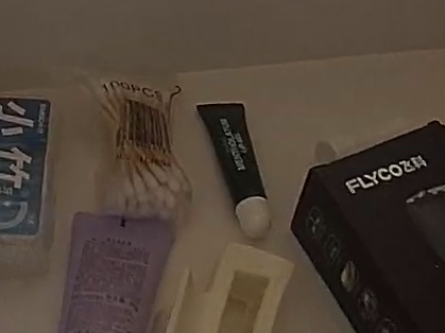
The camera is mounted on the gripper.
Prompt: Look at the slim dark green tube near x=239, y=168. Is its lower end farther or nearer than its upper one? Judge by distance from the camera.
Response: nearer

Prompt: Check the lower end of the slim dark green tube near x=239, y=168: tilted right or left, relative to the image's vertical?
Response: right

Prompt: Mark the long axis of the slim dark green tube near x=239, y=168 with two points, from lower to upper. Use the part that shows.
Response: x=260, y=237 and x=217, y=99

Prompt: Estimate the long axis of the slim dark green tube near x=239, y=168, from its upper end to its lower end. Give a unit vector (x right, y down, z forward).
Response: x=0.21, y=0.72, z=-0.66

